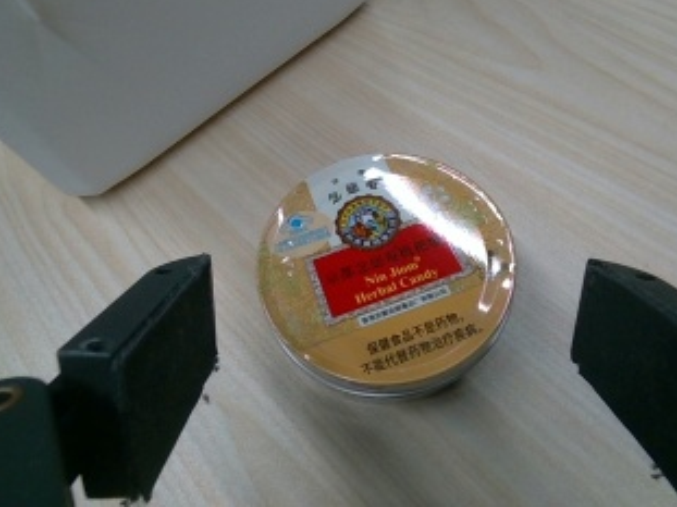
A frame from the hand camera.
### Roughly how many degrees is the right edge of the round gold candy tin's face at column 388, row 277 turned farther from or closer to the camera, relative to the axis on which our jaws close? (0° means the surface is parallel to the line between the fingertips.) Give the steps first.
Normal (right, down, forward): (-0.12, -0.46, -0.88)
Line between the fingertips: (1.00, 0.01, -0.01)
Result: 6 degrees closer.

